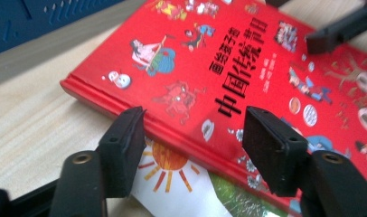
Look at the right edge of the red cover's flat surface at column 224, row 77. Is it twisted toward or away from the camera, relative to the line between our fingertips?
away from the camera
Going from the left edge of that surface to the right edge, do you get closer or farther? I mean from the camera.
farther
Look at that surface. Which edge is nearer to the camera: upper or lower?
the lower edge
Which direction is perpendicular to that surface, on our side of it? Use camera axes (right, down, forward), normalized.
x=0.21, y=-0.46, z=-0.86
